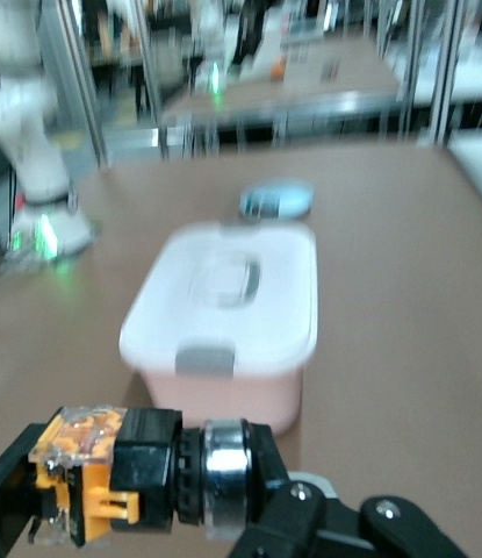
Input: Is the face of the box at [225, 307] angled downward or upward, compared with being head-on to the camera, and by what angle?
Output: 54° upward
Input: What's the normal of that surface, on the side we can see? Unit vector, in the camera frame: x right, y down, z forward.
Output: (-0.07, -0.84, -0.54)
